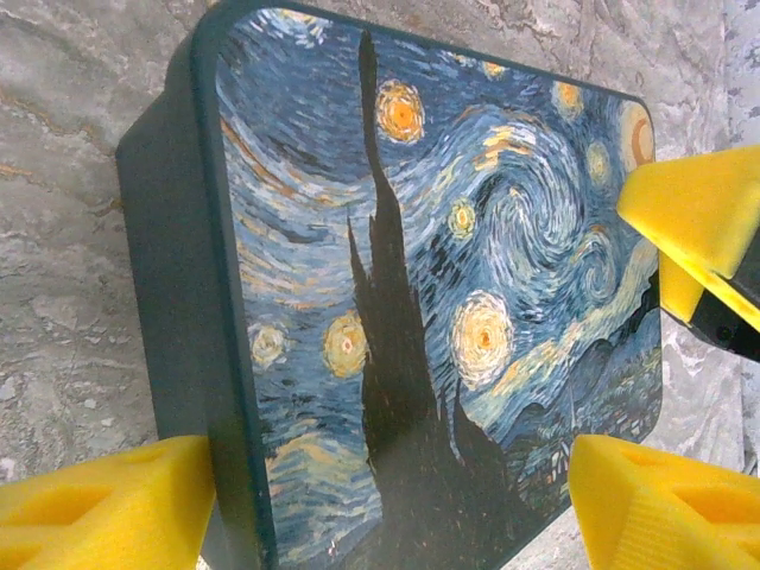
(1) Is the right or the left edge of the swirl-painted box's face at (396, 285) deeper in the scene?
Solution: Right
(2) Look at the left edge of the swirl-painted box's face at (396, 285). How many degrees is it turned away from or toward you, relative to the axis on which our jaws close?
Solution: 40 deg toward
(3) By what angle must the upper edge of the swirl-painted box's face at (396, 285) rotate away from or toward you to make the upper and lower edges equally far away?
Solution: Turn it 1 deg away from me
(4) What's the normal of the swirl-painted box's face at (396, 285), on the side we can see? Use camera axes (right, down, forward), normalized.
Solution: (0.64, 0.01, -0.77)
